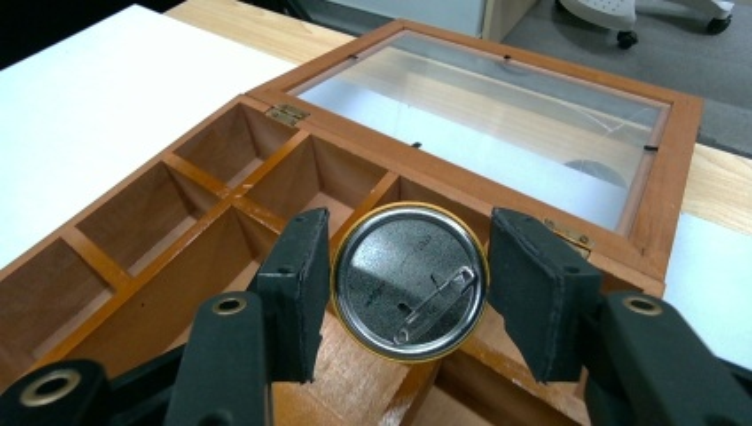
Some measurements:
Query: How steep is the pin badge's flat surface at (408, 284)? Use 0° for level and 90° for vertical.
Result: 27 degrees
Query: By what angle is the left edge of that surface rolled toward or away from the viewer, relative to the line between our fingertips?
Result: 6 degrees away from the viewer
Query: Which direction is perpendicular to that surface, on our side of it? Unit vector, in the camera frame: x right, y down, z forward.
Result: [-0.10, -0.16, -0.98]
